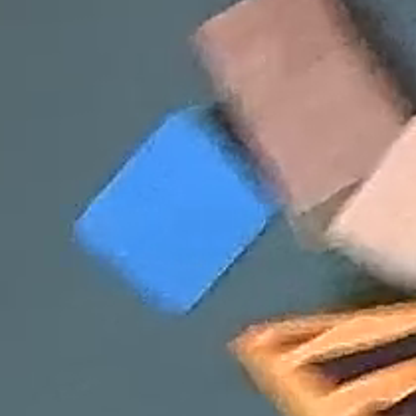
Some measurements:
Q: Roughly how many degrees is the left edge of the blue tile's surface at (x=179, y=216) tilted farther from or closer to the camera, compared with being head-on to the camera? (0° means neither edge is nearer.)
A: closer by 4°
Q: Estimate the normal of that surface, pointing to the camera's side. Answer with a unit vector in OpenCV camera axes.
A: x=0.09, y=0.02, z=-1.00
